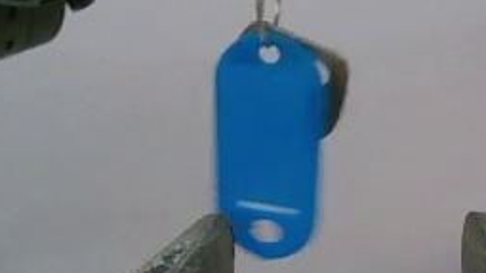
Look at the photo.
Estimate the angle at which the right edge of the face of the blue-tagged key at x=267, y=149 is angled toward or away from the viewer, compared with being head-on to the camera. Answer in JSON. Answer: {"direction": "toward", "degrees": 17}
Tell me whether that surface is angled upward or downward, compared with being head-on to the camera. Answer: down
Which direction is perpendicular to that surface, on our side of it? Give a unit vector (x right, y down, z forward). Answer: (-0.31, 0.17, -0.93)
